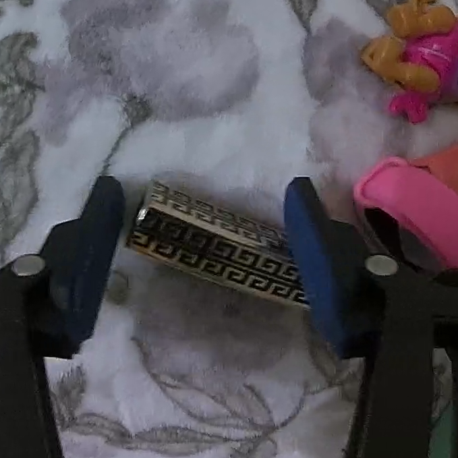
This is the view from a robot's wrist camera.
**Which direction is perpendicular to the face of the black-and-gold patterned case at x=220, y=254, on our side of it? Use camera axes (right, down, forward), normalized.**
(0.14, 0.50, -0.86)

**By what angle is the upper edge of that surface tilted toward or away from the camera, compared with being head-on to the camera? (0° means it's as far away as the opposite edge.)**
Toward by 34°.

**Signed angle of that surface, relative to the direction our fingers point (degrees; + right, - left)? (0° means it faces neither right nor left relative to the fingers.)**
3

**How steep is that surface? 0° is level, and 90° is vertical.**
22°.

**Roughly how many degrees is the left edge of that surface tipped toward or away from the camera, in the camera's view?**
Toward by 8°.

